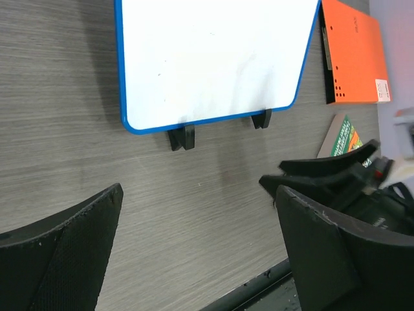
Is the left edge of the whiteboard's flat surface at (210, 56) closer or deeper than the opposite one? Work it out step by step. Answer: Normal (right, down, forward): (0.58, 0.41, -0.70)
Result: closer
